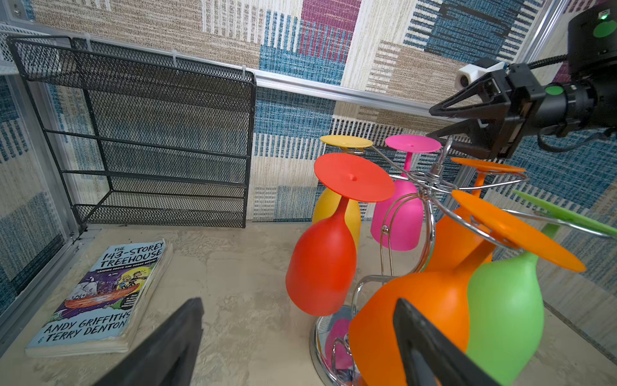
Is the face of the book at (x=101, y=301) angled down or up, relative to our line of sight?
up

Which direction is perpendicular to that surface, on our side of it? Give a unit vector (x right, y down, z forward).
x=0.06, y=-0.88, z=-0.47

